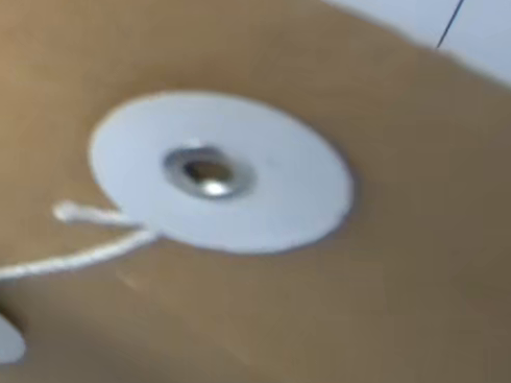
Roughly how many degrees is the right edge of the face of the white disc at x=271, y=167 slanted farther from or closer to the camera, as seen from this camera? farther by 6 degrees
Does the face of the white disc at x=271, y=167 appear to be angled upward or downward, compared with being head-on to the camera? down
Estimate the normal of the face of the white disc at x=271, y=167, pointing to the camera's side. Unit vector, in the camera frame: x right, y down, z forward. x=0.05, y=0.73, z=-0.68
